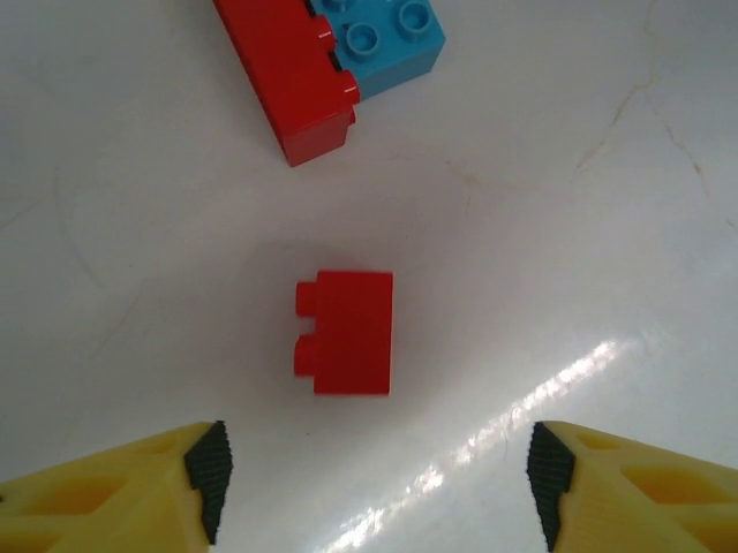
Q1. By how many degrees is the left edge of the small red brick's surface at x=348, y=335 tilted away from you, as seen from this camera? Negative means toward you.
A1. 0

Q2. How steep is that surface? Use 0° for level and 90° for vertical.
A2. 5 deg

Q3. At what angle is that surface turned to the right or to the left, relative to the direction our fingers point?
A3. right by 4 deg

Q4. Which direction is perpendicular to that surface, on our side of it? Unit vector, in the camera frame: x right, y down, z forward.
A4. (0.04, 0.06, -1.00)

